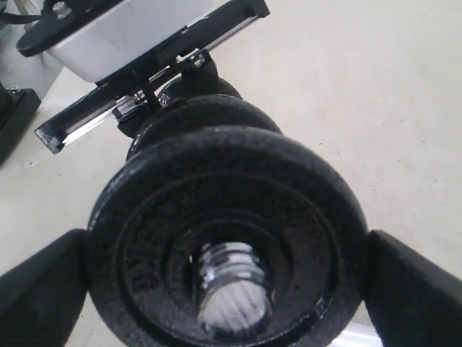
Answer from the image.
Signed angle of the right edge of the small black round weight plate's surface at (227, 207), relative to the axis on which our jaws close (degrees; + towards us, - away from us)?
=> -2
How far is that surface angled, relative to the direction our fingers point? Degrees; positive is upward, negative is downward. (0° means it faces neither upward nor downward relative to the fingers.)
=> 5
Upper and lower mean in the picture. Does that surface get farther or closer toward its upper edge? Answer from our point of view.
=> Closer.
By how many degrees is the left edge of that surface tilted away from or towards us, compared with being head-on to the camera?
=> Towards by 3 degrees.
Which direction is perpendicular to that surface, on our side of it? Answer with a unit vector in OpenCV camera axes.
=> x=0.06, y=0.31, z=-0.95
